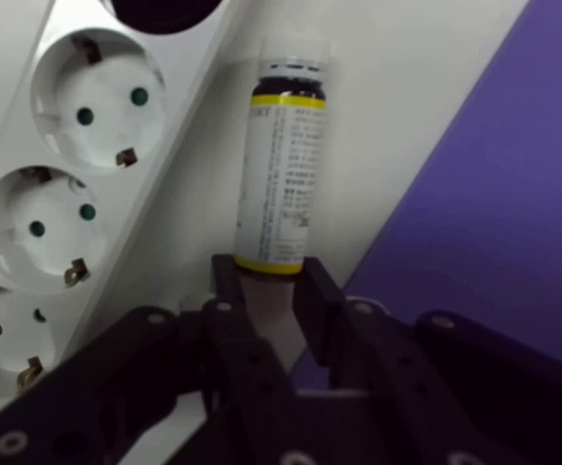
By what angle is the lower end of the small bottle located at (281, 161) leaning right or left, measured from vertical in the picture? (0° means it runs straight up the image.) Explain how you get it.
Ends: lower (267, 274); upper (297, 37)
Result: 7° left.
